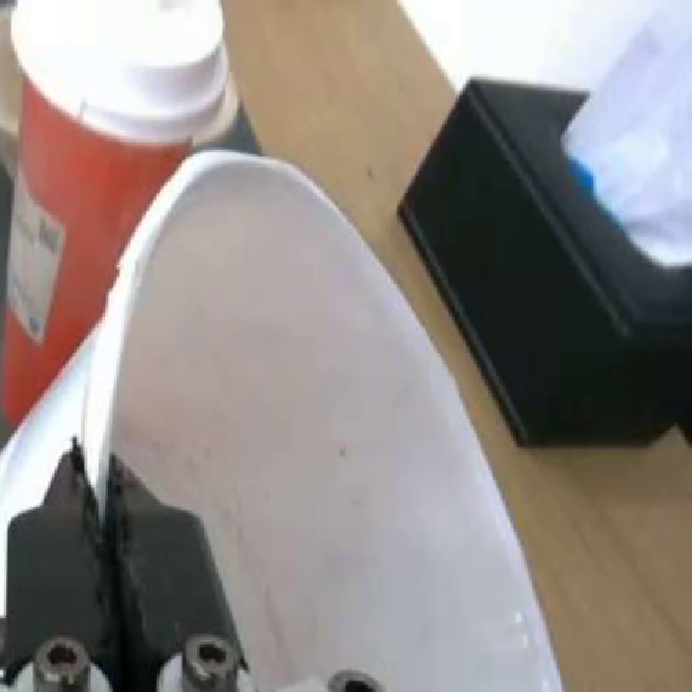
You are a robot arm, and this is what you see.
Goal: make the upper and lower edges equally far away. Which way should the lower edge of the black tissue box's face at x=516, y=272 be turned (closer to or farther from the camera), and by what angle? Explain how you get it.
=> Normal (right, down, forward): x=-0.77, y=-0.04, z=-0.64
Result: turn it farther from the camera by 6°
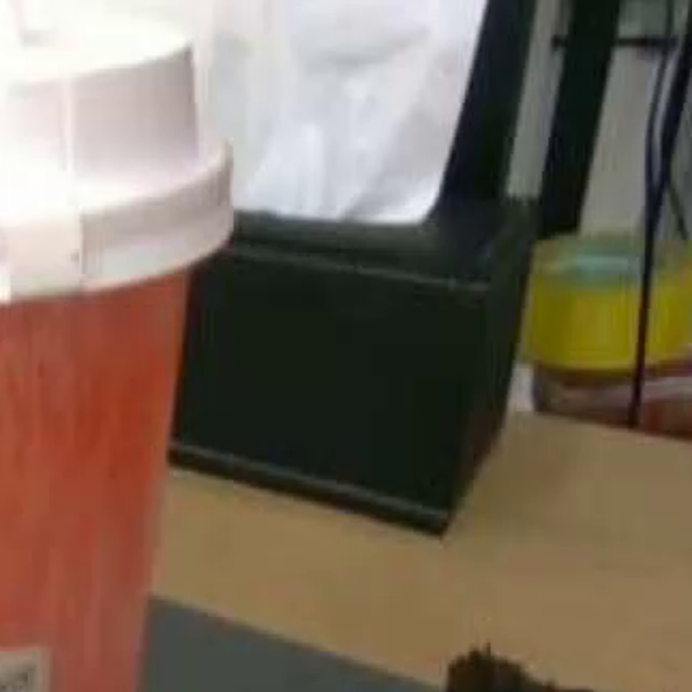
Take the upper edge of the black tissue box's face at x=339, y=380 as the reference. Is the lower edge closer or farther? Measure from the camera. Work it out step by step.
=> Normal (right, down, forward): x=-0.24, y=0.21, z=-0.95
Result: farther
